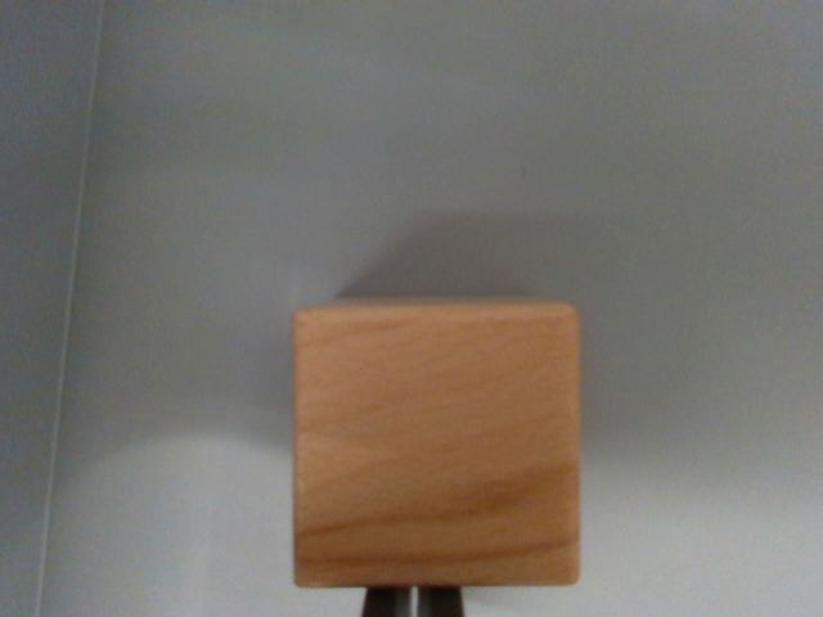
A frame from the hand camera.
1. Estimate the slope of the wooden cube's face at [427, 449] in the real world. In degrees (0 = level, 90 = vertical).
3 degrees.
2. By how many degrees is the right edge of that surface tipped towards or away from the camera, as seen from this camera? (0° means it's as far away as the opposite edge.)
0 degrees.
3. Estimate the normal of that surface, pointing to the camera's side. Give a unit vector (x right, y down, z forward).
x=-0.03, y=0.01, z=-1.00
